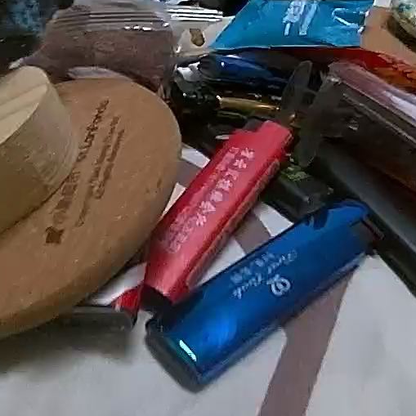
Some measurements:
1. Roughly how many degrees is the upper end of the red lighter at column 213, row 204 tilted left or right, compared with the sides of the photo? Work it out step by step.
Ends: upper column 275, row 119; lower column 153, row 292
Result: Right by 35 degrees.
